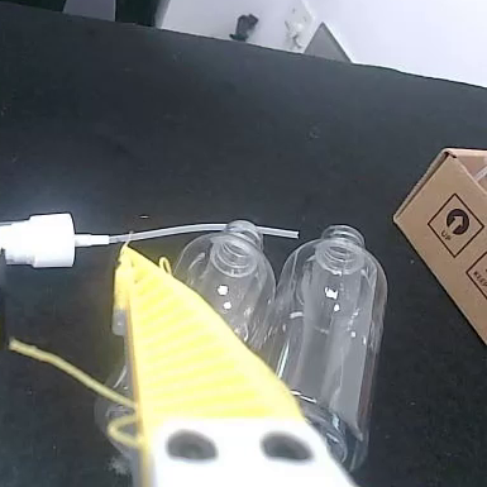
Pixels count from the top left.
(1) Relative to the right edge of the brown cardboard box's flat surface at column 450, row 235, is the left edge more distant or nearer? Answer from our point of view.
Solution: more distant
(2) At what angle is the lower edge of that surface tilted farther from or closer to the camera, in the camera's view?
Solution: closer by 5 degrees
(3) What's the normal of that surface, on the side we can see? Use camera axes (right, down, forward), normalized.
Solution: (-0.86, -0.06, -0.50)
